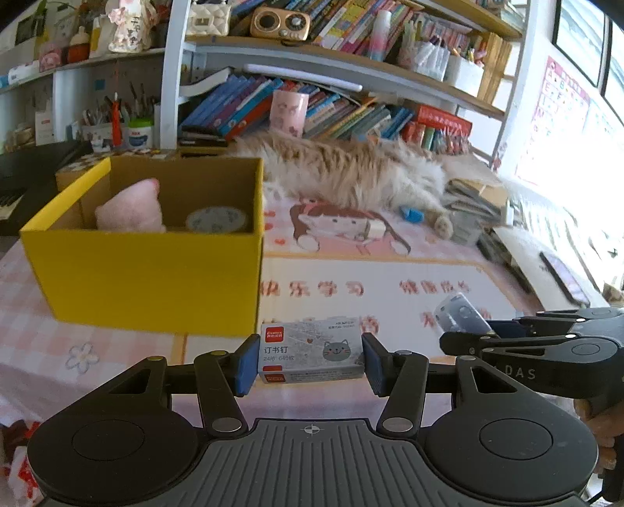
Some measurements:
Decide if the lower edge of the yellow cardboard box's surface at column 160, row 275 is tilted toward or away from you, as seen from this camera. Away
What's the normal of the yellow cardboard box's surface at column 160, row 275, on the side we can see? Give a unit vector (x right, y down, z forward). [0.15, 0.58, -0.80]
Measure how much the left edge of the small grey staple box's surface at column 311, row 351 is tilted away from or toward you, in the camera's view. 3 degrees away
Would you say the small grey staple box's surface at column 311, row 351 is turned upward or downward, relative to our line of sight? Up
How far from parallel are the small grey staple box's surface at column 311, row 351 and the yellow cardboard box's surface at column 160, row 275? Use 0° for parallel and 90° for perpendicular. 87 degrees
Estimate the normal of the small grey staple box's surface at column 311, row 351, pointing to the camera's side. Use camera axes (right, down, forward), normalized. [-0.04, -0.77, -0.64]
